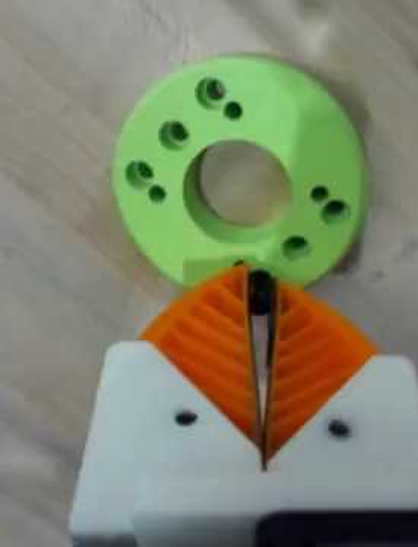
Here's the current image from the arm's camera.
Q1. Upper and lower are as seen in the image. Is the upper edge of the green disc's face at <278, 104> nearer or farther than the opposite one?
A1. nearer

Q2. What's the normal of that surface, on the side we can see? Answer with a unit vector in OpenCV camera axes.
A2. [-0.17, 0.43, -0.89]

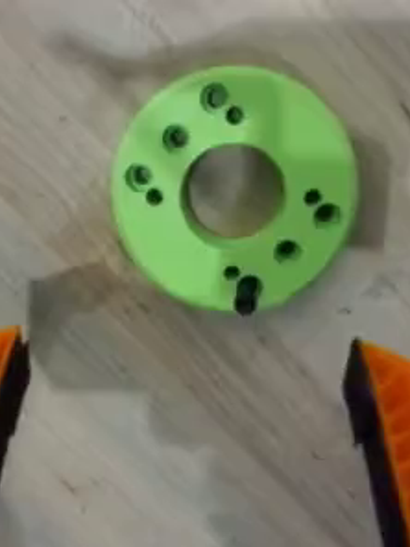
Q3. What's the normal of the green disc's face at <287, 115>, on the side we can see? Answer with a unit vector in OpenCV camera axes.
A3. [-0.04, 0.25, -0.97]

